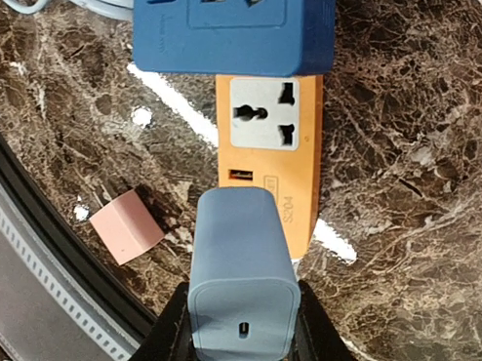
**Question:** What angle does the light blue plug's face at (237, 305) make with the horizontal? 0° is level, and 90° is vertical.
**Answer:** 24 degrees

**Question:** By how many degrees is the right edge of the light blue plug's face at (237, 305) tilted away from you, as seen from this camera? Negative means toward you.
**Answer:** 5

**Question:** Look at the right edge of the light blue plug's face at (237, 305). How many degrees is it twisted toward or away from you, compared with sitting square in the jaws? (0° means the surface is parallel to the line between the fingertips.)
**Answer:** 4 degrees away

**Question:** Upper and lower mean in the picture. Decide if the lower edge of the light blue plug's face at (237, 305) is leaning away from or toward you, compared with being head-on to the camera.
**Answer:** away

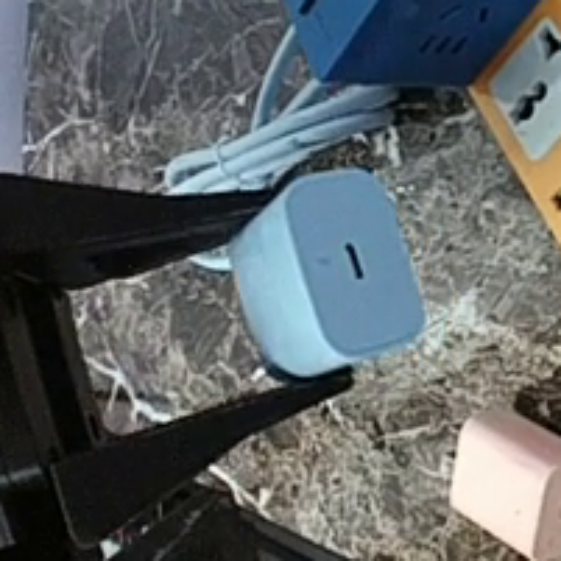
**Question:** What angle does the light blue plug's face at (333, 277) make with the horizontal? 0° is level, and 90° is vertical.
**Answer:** 78 degrees

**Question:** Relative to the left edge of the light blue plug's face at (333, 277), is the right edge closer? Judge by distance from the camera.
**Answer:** no

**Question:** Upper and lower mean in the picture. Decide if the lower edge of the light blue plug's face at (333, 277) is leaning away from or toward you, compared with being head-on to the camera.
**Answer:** toward

